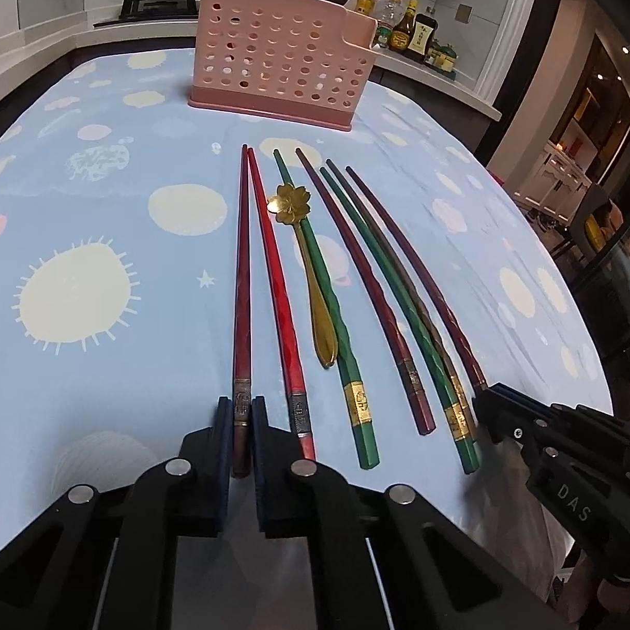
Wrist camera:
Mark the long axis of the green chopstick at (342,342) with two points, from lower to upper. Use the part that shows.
(370,468) and (303,218)

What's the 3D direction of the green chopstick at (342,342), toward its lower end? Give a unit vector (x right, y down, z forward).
[0.22, 0.84, -0.49]

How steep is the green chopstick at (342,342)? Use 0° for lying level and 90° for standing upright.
1°.

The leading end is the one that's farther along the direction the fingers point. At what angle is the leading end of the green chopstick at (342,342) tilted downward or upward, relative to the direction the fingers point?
44° up.

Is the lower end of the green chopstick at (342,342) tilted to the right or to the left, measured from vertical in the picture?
Right.

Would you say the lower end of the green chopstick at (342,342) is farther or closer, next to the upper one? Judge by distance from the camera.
Closer.

